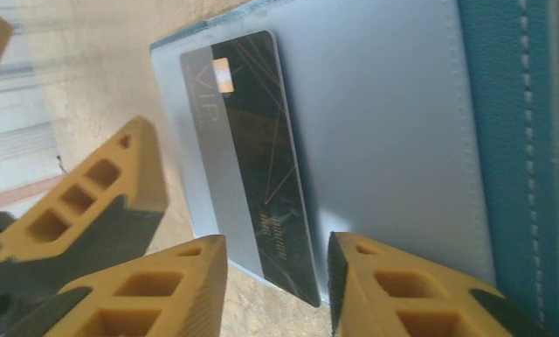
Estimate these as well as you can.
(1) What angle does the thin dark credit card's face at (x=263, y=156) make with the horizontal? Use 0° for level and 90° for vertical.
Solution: 3 degrees
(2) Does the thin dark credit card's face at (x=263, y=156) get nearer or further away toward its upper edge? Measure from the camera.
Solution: Nearer
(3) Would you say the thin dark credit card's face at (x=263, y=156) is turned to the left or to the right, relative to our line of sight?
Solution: To the left
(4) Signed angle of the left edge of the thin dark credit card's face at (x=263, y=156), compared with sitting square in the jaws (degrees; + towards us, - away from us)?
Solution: -45
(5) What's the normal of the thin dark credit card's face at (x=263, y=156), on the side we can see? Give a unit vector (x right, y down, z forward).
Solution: [-0.72, 0.33, -0.61]
